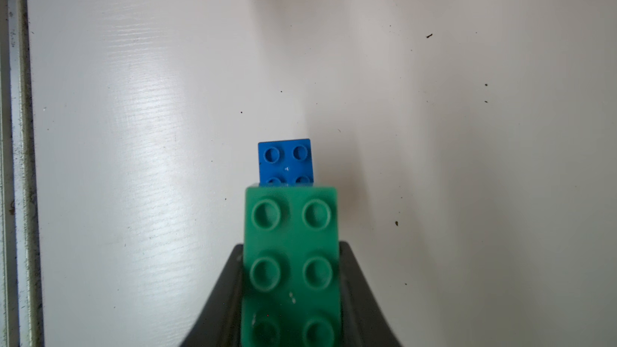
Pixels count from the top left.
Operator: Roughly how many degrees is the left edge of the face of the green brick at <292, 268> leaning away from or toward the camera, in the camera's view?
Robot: 0 degrees
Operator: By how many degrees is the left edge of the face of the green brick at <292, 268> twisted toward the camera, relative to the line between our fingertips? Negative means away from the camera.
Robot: -2
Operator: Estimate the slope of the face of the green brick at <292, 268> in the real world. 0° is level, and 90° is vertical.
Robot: 7 degrees
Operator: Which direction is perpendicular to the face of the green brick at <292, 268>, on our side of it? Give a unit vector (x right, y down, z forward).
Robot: (0.06, 0.00, -1.00)
